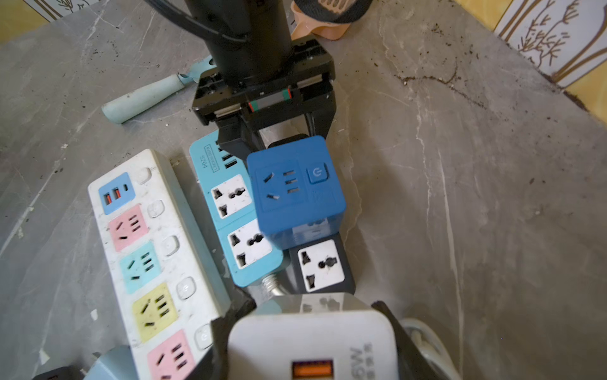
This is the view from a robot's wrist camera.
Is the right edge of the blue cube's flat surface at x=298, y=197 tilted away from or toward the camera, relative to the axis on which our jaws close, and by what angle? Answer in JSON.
{"direction": "toward", "degrees": 3}

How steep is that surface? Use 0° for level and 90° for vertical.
1°

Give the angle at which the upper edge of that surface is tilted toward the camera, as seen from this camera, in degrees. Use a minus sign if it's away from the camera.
-19

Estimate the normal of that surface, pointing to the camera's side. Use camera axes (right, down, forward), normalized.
x=-0.08, y=-0.35, z=-0.93

